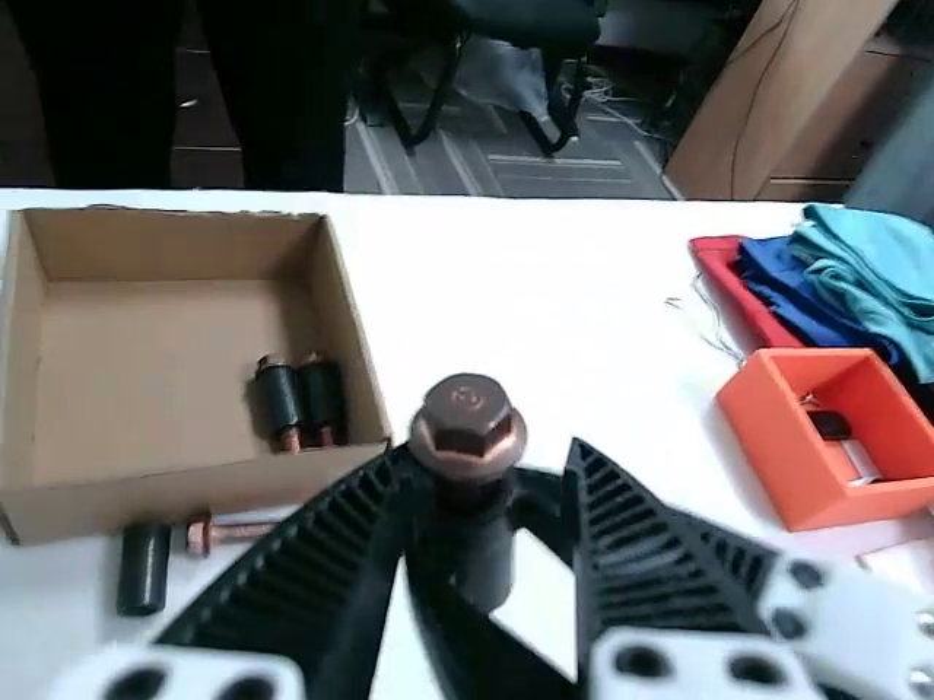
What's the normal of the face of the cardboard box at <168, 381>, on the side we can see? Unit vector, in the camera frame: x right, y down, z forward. (0.27, -0.62, -0.74)
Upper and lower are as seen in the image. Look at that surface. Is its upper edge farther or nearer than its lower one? Farther
